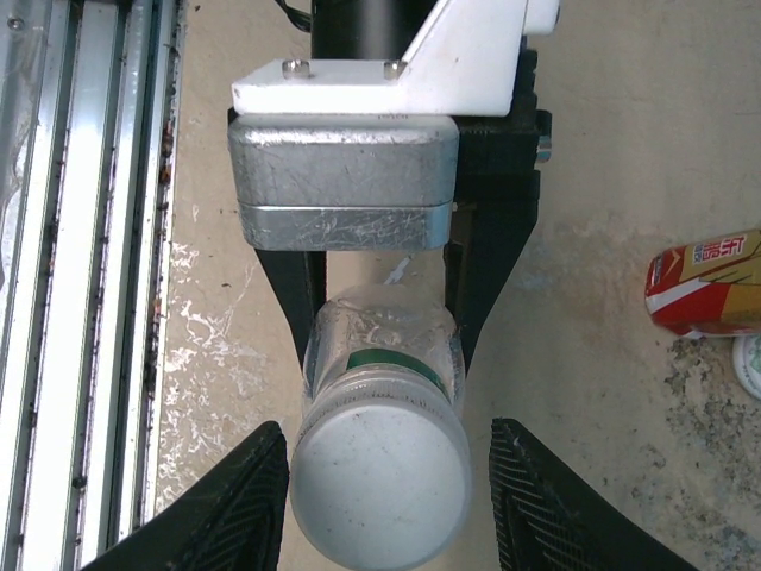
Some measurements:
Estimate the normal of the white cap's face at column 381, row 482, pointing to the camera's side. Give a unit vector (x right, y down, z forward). (0.00, 0.09, -1.00)
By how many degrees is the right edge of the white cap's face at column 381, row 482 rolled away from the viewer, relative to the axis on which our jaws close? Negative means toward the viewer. 1
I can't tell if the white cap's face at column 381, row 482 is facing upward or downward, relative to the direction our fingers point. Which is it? Upward
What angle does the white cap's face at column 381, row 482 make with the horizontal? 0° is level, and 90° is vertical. 18 deg
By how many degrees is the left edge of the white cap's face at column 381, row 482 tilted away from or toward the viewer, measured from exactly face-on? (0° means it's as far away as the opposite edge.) 0 deg
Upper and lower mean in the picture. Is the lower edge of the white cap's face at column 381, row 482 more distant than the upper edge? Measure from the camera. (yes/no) Yes
